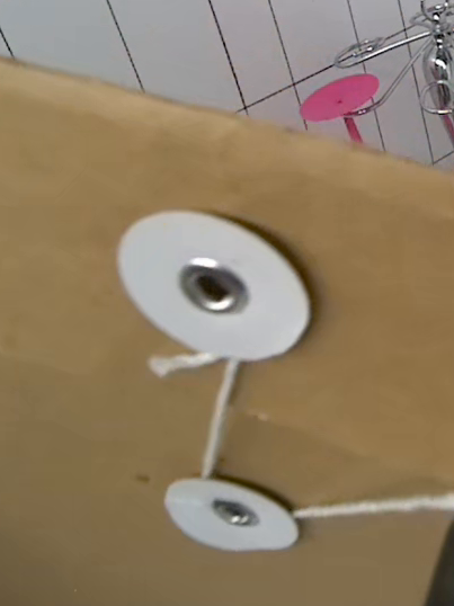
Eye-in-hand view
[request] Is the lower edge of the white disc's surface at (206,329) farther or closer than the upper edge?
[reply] farther
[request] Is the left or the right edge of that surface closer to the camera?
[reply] right
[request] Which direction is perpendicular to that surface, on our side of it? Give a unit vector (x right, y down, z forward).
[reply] x=-0.44, y=0.68, z=-0.59
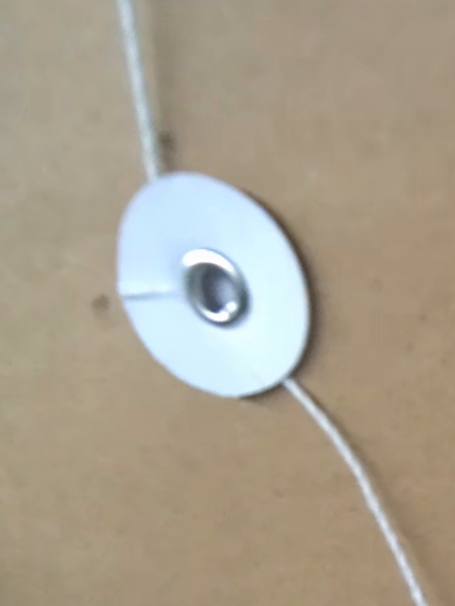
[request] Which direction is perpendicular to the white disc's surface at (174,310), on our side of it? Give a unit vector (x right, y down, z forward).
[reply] x=-0.51, y=0.32, z=-0.80
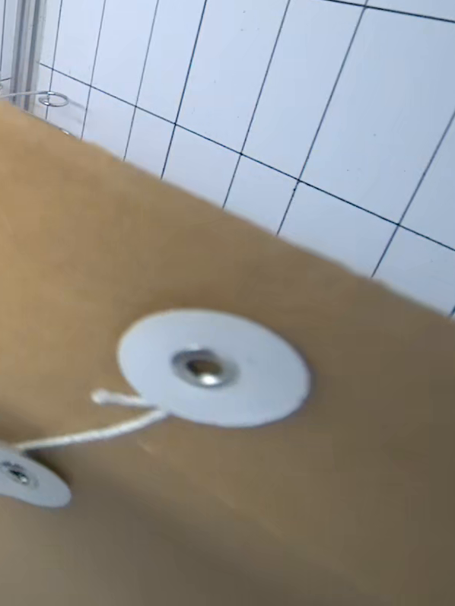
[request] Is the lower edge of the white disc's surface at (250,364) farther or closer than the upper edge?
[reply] farther
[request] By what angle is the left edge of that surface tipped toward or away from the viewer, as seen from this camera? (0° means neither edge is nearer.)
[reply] toward by 6 deg
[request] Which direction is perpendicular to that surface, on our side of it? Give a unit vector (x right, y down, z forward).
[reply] x=0.07, y=0.65, z=-0.75
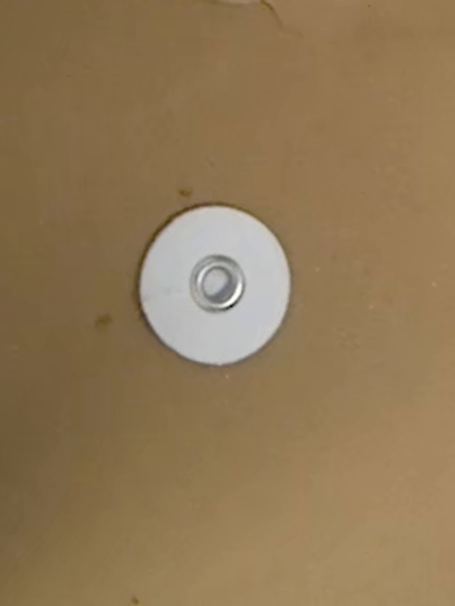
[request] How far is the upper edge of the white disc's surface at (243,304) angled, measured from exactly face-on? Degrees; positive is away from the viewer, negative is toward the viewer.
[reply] -1
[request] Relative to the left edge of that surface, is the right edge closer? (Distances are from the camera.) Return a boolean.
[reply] false
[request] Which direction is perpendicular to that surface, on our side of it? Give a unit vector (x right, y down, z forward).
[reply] x=0.14, y=0.02, z=-0.99
